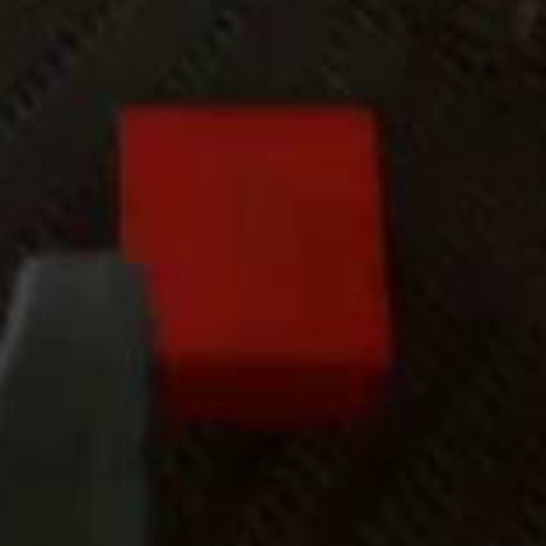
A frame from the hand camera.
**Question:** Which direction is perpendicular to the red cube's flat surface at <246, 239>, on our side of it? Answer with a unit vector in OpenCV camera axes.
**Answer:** (0.05, -0.34, -0.94)

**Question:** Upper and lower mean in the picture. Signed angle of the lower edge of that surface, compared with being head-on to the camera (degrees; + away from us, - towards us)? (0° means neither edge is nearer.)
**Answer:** -21

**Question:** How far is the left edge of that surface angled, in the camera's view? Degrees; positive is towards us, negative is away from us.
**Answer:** 2

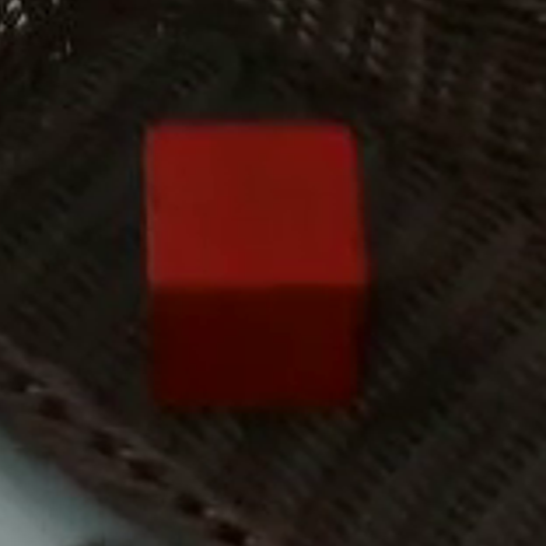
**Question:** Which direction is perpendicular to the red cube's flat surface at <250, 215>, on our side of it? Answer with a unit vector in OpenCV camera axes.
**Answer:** (0.04, -0.63, -0.78)

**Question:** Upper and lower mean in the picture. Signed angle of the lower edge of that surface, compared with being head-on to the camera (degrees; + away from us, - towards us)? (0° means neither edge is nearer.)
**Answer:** -40

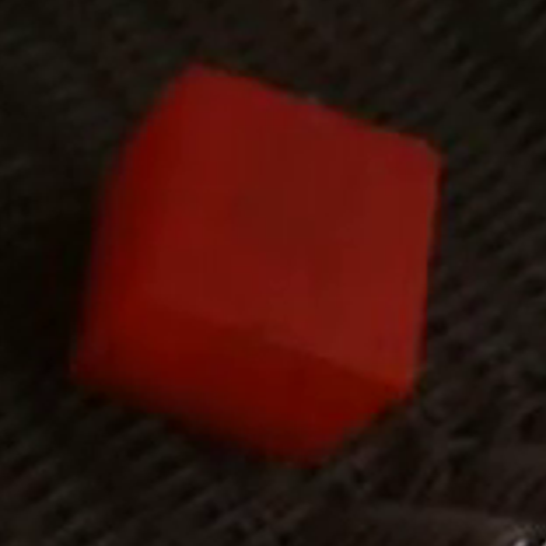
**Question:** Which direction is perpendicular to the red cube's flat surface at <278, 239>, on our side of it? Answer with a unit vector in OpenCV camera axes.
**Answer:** (0.35, -0.37, -0.86)

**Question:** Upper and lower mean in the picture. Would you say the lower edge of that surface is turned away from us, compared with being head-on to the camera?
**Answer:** No

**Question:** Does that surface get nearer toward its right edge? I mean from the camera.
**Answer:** No

